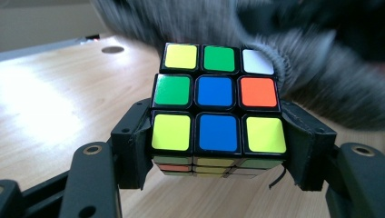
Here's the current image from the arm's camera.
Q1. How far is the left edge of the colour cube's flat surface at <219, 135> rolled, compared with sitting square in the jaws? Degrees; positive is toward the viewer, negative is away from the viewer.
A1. -1

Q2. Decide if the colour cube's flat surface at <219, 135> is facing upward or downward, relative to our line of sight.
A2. upward

